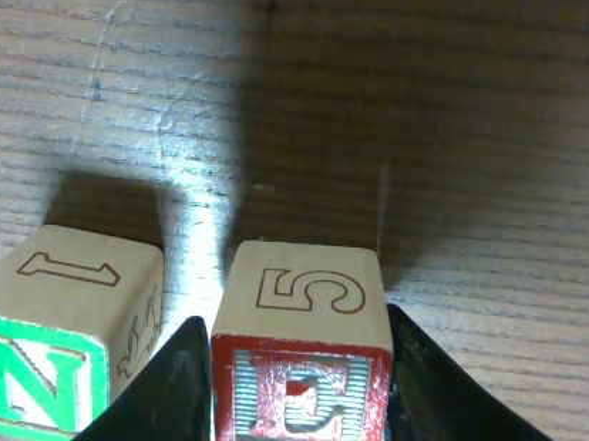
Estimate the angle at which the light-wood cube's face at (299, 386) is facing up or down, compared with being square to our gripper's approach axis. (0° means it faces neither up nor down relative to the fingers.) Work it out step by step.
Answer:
Normal (right, down, forward): x=-0.04, y=0.35, z=-0.94
Fingers: x=-0.02, y=-0.49, z=0.87
Result: 9° up.
